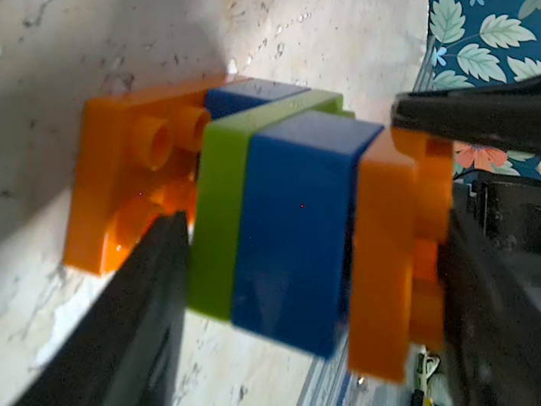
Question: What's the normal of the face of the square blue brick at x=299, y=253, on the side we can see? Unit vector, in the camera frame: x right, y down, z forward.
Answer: x=-0.28, y=0.33, z=-0.90

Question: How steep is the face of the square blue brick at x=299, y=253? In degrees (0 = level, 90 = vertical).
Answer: 82 deg

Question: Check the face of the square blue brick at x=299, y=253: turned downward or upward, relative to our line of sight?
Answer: down

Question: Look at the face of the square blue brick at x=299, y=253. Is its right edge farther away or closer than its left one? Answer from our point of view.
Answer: closer

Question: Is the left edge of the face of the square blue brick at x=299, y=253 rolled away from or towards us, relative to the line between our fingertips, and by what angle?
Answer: away by 11 deg

